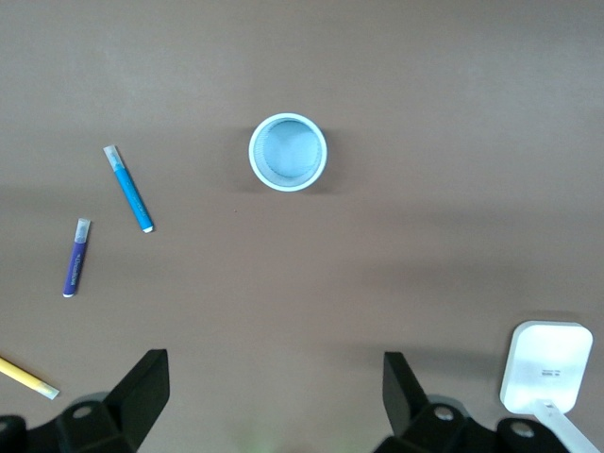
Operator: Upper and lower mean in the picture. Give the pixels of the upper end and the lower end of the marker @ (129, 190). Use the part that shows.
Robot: (108, 146) and (150, 231)
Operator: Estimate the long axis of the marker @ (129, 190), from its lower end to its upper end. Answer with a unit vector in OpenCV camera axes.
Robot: [-0.36, -0.91, -0.20]
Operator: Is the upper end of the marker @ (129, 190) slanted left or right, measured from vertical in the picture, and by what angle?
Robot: left by 26 degrees
